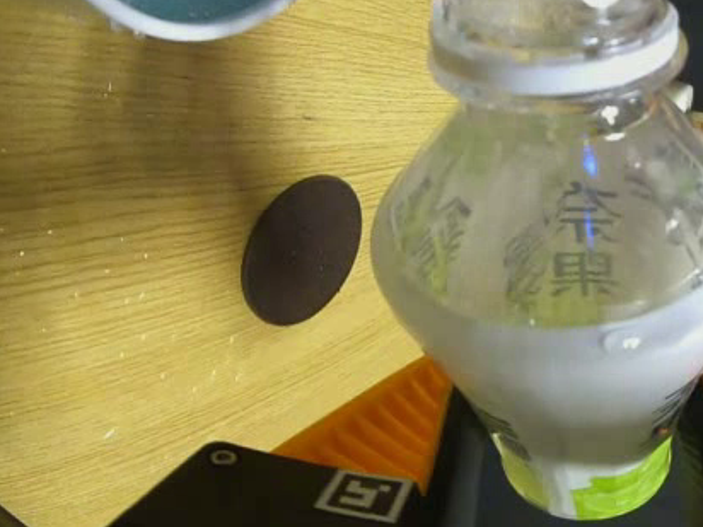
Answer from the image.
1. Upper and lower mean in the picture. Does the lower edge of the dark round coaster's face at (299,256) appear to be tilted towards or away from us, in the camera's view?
Away
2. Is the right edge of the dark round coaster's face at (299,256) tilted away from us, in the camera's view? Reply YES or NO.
YES
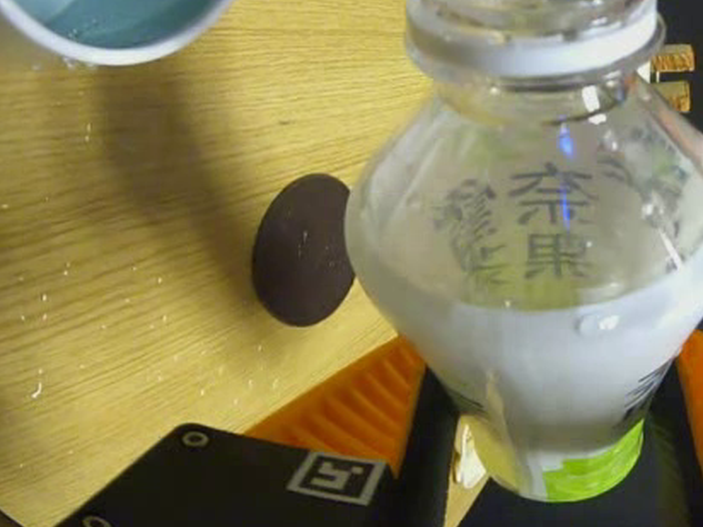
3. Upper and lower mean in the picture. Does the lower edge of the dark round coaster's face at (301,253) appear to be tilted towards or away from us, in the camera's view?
Away
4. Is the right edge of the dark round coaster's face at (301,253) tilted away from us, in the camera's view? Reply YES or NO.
YES
